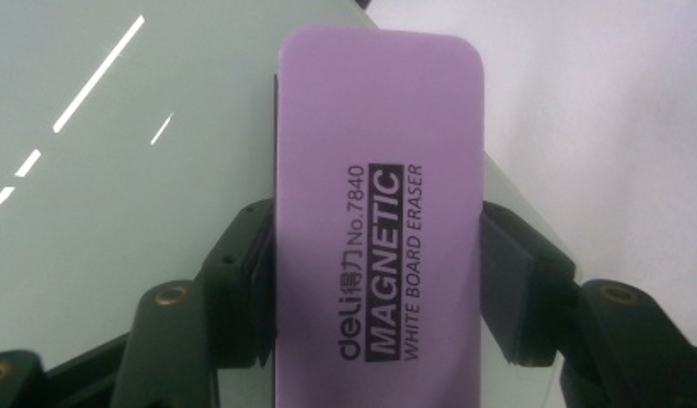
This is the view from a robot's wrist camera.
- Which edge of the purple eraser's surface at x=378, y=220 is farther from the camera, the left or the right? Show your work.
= Normal (right, down, forward): x=0.12, y=-0.05, z=-0.99
Result: right
